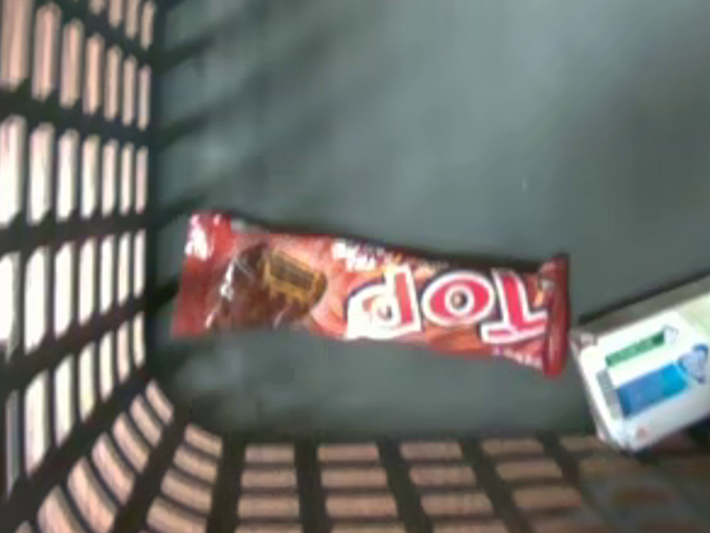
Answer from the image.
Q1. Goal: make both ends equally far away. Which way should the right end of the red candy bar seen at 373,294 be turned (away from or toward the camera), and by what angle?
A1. Turn it toward the camera by 6 deg.

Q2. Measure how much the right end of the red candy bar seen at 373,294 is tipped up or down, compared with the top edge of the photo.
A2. Down by 8 deg.

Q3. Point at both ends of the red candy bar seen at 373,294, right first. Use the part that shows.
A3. 568,321 and 182,267

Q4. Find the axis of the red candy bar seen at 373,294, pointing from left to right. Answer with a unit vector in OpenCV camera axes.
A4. (0.99, 0.14, 0.07)

